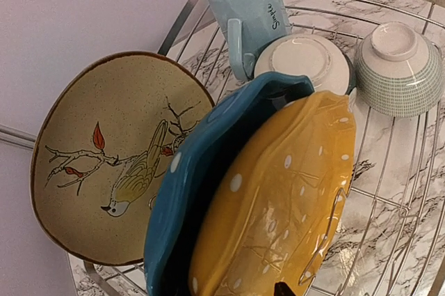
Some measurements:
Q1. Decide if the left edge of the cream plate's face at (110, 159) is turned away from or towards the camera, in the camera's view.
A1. towards

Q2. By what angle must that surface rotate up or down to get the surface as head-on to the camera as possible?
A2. turn it up by 13°

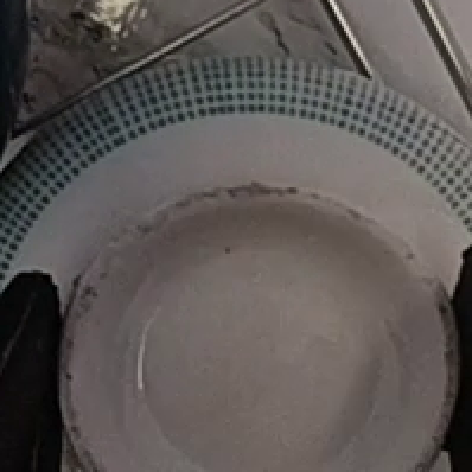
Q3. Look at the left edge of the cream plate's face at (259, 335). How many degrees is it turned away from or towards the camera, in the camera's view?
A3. towards by 5°

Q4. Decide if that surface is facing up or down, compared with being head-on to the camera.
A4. down

